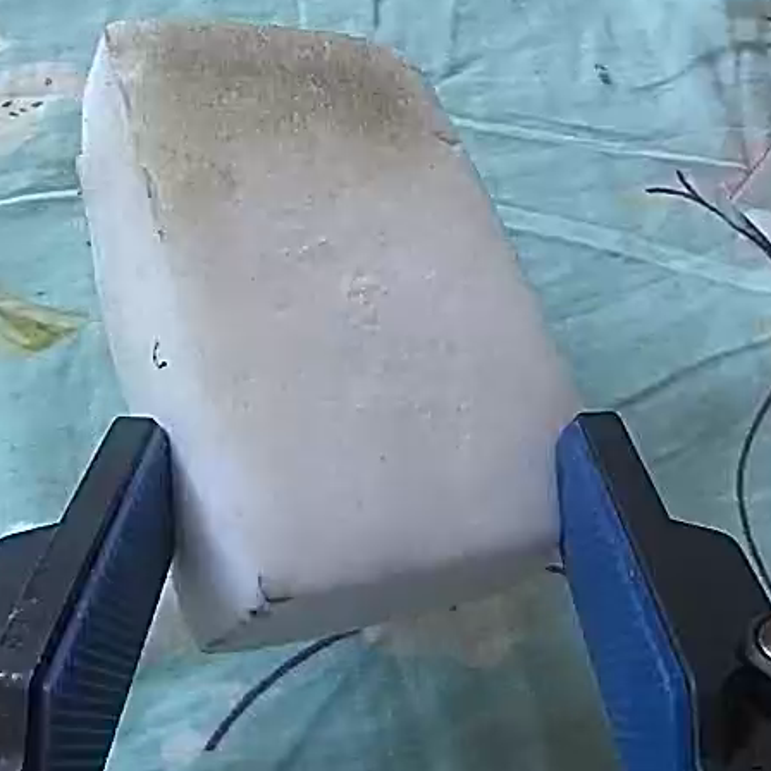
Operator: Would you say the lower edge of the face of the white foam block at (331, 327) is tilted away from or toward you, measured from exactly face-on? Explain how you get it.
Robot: Normal (right, down, forward): x=0.37, y=-0.46, z=-0.80
Result: toward
